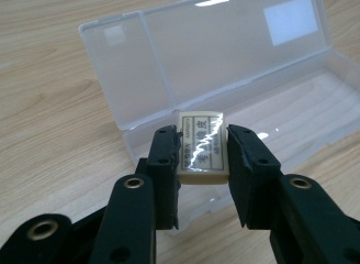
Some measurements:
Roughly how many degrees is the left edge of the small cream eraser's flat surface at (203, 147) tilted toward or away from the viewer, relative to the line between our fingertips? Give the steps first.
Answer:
Normal (right, down, forward): x=0.01, y=-0.55, z=-0.84
Line between the fingertips: x=1.00, y=0.00, z=0.00
Result: 0°
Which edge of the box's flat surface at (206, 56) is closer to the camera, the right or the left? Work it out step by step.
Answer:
Normal (right, down, forward): x=0.38, y=0.11, z=-0.92
Result: left
